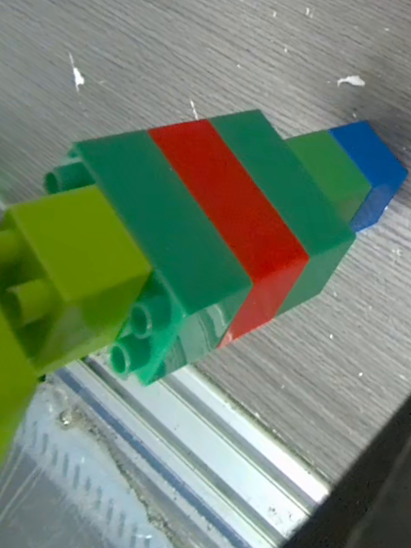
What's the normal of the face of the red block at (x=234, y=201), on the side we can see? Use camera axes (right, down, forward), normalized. (0.24, -0.52, -0.82)
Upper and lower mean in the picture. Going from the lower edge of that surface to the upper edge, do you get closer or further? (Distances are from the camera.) Further
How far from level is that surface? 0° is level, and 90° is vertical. 88°
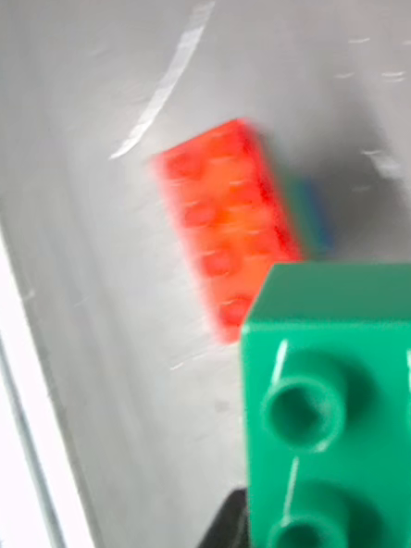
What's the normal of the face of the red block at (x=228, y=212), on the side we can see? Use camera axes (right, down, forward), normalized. (-0.32, 0.04, -0.95)
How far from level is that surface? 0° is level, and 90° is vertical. 4°
